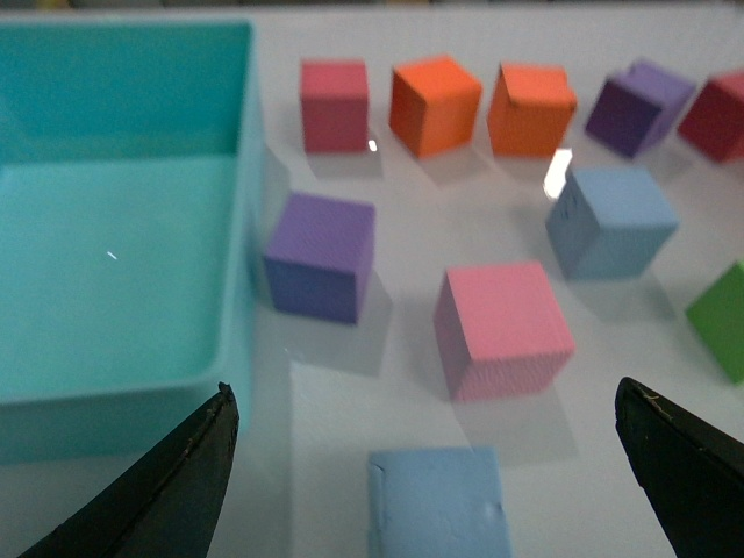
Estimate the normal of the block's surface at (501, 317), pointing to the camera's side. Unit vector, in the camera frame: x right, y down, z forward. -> (0.02, -0.59, -0.80)
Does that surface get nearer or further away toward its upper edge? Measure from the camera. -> further away
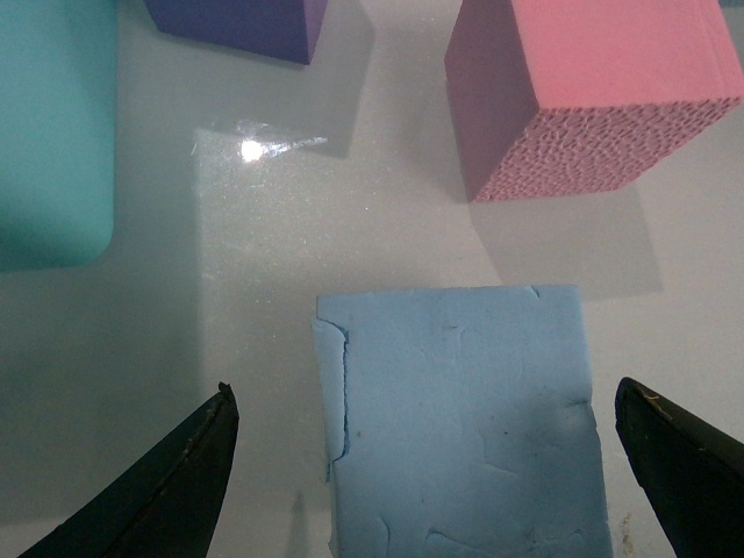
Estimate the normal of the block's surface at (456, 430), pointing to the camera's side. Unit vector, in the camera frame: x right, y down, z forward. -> (0.08, -0.25, -0.96)
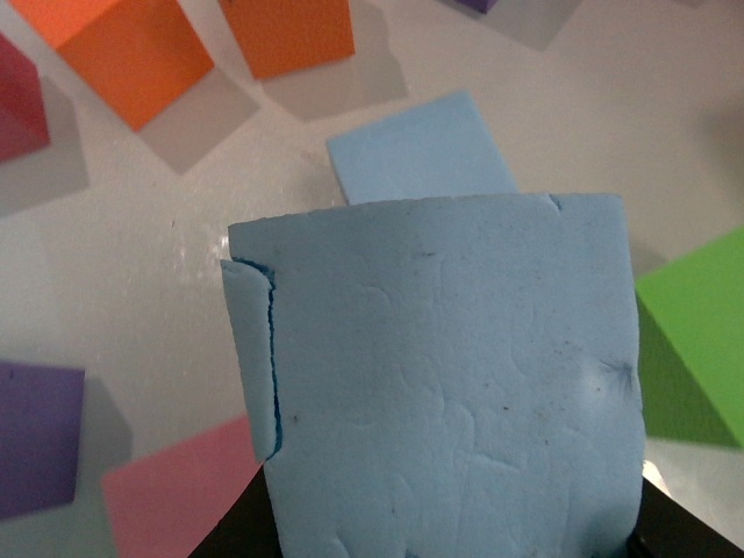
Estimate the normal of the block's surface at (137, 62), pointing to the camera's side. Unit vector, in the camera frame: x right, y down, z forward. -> (0.70, 0.67, -0.23)
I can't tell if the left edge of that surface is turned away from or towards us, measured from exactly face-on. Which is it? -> towards us
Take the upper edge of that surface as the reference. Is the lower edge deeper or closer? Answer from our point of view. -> deeper
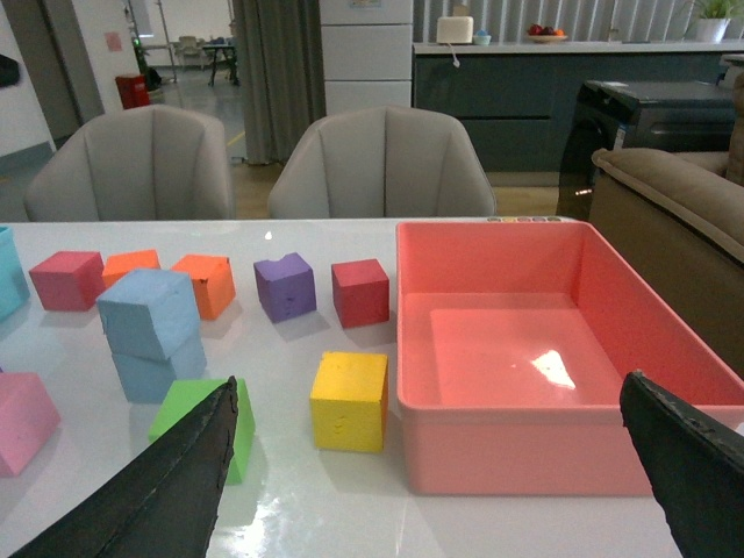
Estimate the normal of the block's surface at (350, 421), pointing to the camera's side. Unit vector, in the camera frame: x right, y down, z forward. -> (-0.11, 0.51, -0.85)
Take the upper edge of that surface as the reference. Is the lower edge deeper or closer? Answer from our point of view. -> deeper
